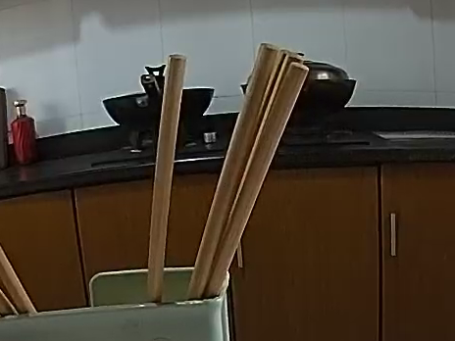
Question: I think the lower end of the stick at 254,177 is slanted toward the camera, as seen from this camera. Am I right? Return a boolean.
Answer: False

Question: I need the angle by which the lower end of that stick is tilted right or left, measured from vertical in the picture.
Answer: 21 degrees left

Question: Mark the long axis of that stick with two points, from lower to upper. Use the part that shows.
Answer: 211,295 and 300,61

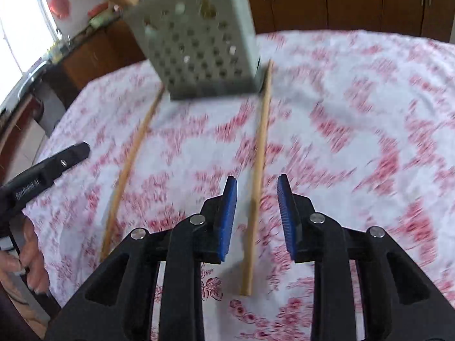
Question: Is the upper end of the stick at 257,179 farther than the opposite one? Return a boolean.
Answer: True

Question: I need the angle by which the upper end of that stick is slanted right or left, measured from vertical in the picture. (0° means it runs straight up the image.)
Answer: 6 degrees right

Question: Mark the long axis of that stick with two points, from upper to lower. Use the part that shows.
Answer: 270,60 and 244,295

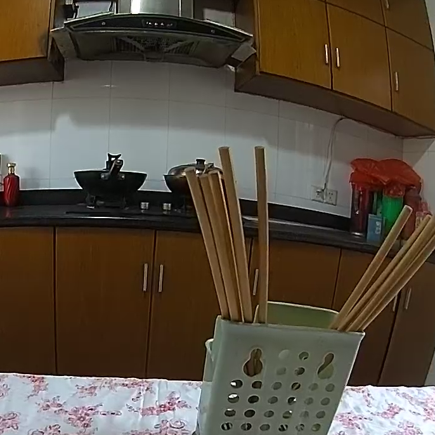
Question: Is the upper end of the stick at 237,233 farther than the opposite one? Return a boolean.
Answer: False

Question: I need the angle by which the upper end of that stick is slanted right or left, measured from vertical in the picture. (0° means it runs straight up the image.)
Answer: 8 degrees left

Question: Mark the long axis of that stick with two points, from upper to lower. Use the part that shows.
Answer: 223,146 and 246,320

